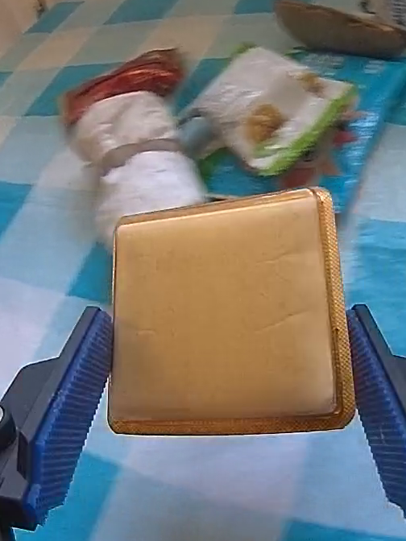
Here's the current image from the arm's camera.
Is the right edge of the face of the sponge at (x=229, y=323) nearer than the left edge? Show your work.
Normal (right, down, forward): x=-0.32, y=-0.32, z=-0.89
Result: Yes.

